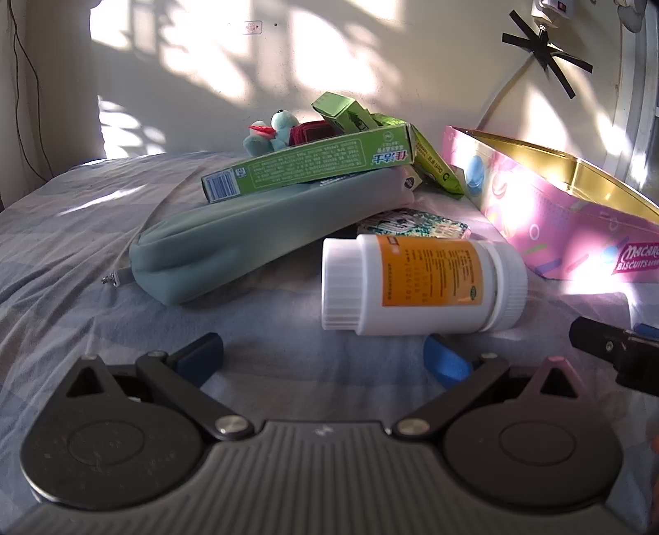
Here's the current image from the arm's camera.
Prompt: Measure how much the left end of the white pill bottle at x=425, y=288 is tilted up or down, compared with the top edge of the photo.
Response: 0 deg

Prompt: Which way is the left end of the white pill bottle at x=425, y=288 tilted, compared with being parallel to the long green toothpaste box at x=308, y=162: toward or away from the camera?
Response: Toward the camera

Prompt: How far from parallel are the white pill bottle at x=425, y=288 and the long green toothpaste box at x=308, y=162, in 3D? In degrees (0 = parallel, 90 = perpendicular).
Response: 25 deg

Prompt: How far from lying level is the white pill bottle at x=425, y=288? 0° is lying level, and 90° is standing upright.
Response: 0 deg

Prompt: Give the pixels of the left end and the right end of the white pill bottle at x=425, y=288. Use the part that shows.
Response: x=321, y=287 and x=527, y=287

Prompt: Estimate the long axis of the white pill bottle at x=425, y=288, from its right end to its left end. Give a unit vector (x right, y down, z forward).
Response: [-1.00, -0.02, -0.03]

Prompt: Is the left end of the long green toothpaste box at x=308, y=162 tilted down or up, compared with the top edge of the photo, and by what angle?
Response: Down by 13 deg

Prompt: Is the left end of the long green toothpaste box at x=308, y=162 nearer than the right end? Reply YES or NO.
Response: NO

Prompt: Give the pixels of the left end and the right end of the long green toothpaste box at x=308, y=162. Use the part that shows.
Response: x=203, y=192 and x=415, y=141

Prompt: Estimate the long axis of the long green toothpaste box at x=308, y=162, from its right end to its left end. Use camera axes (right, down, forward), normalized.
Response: [-0.92, 0.07, 0.39]

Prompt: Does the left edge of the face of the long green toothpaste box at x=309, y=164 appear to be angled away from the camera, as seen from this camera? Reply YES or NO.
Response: YES

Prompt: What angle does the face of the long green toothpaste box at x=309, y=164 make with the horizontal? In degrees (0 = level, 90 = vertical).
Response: 86 deg

